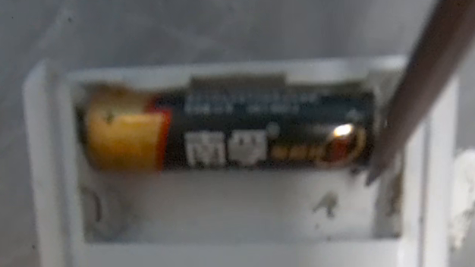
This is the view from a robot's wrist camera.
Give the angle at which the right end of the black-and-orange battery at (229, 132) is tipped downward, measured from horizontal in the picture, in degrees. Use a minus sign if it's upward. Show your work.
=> Ends: right (374, 129); left (81, 135)
Result: -1
